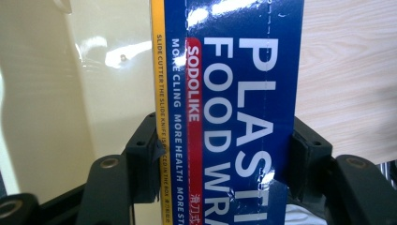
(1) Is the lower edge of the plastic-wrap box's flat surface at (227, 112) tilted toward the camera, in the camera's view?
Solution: Nope.
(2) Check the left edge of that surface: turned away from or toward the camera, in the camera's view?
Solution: Toward.
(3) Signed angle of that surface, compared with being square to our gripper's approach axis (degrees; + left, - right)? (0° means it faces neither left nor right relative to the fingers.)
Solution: -4
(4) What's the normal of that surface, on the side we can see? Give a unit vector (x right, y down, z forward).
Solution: x=0.07, y=0.18, z=-0.98
